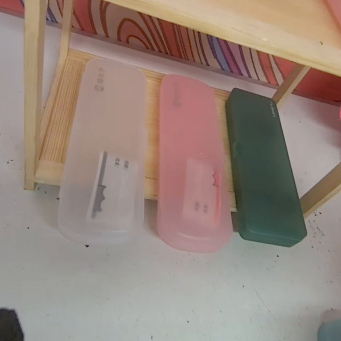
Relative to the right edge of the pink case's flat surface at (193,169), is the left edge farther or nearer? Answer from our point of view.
nearer
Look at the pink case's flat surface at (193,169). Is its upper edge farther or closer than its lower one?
farther
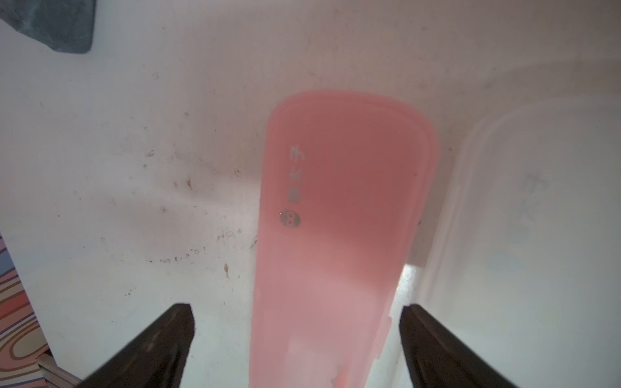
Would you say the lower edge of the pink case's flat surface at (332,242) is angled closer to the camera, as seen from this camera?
no
